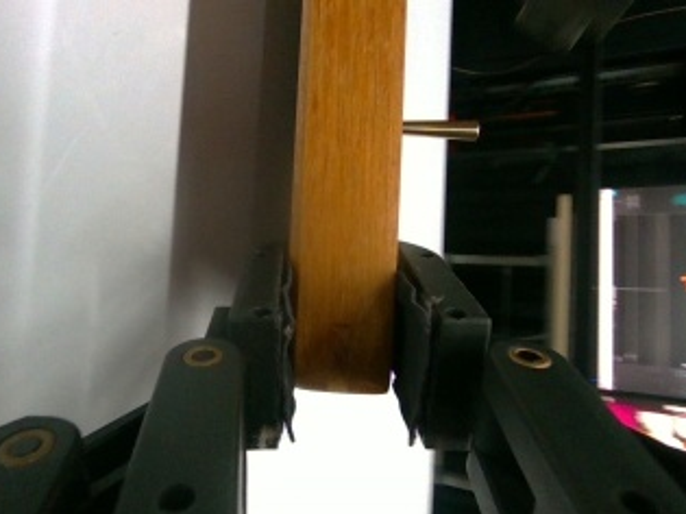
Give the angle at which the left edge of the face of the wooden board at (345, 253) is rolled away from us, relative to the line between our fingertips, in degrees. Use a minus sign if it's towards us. 1
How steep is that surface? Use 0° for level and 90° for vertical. 62 deg
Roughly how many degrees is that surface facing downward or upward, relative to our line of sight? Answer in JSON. {"direction": "up", "degrees": 4}
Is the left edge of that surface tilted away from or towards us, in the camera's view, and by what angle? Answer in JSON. {"direction": "towards", "degrees": 6}
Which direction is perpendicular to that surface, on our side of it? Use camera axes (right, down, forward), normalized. (0.09, -0.07, -0.99)
